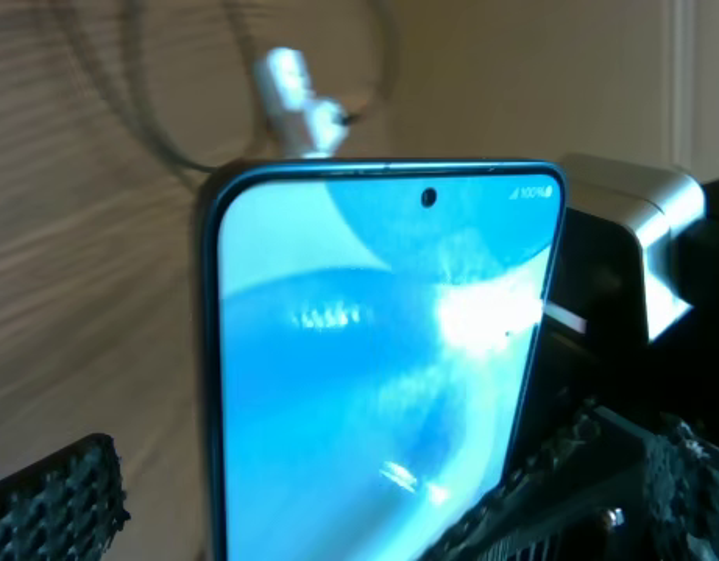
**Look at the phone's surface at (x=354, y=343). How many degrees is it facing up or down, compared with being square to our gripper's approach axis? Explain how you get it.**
Normal (right, down, forward): [0.51, 0.37, -0.78]
Fingers: [0.02, -0.44, 0.90]
Result: 0 deg

